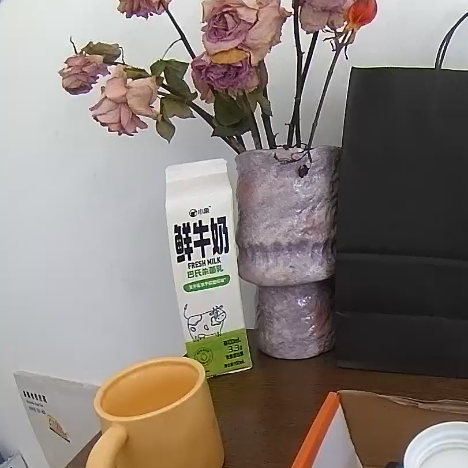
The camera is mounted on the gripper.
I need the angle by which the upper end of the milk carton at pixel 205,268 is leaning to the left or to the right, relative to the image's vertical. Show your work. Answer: Ends: upper 199,160; lower 222,375
Result: Left by 6 degrees
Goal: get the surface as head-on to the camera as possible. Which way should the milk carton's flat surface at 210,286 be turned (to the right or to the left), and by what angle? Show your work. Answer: Normal (right, down, forward): [0.13, 0.10, -0.99]
Result: Turn it left by 5 degrees
